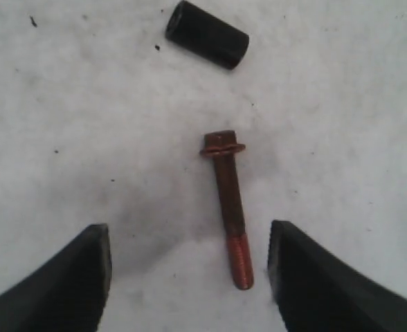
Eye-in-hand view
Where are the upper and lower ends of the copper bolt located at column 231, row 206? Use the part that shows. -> column 219, row 131 and column 245, row 289
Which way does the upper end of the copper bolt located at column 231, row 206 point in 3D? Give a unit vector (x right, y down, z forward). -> [-0.16, -0.97, -0.16]
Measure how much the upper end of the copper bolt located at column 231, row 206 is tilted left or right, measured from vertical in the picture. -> Left by 9°.
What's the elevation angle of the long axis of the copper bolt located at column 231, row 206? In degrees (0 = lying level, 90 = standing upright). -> 4°.
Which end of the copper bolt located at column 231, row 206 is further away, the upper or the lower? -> Lower.
